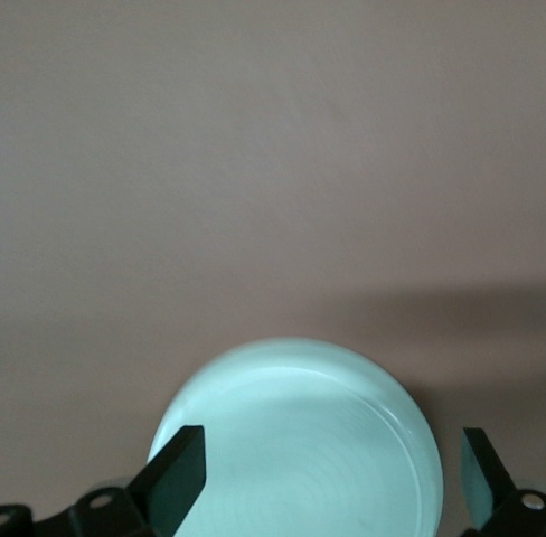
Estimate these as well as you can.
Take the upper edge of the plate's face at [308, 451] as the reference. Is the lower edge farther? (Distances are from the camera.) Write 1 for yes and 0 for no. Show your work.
Normal (right, down, forward): (-0.24, 0.10, -0.97)
Result: 1
